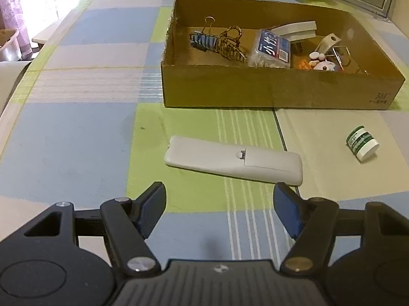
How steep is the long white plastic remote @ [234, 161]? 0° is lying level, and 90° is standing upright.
3 degrees
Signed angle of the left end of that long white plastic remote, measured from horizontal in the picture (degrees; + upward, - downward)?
9
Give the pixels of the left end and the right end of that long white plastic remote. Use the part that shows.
[166, 149] and [303, 171]
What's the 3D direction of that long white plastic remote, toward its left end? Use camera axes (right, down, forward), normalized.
[-0.98, -0.17, 0.14]
